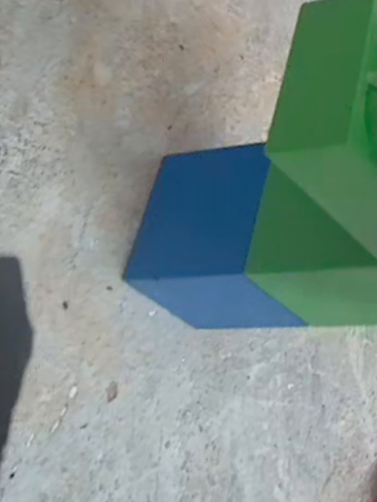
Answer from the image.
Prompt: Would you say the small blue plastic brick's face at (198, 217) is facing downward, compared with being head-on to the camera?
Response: No

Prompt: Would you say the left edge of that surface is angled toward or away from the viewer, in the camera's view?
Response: Away

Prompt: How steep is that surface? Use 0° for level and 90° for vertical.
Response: 86 degrees

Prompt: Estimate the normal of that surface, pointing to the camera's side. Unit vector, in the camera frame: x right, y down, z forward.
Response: (-0.56, -0.39, -0.73)

